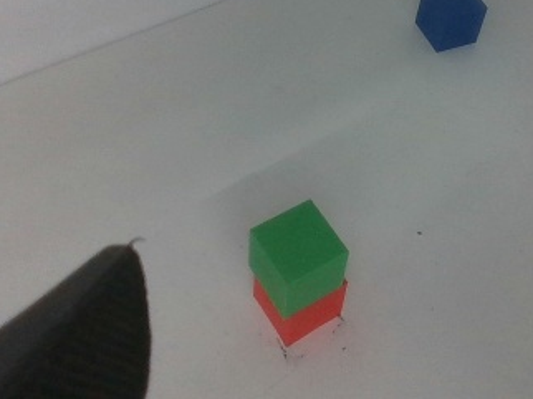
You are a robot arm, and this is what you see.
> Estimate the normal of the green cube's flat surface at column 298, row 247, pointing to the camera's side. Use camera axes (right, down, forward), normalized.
[-0.02, -0.52, -0.85]
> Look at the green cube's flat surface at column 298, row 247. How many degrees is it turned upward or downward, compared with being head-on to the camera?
up by 28 deg
